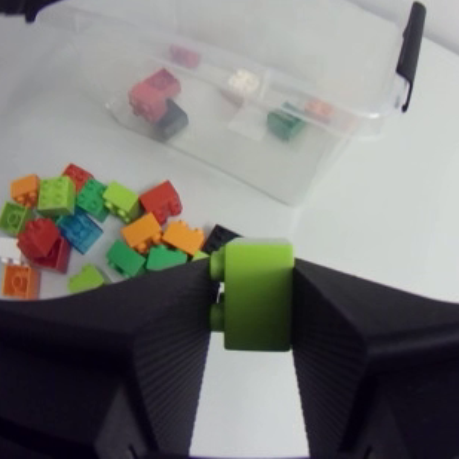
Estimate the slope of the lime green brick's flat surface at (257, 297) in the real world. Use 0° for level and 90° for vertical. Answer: 25°
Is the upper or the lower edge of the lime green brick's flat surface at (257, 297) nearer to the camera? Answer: Upper
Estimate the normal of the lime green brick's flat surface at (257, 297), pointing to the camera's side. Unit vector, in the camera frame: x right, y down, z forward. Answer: (-0.10, 0.08, -0.99)
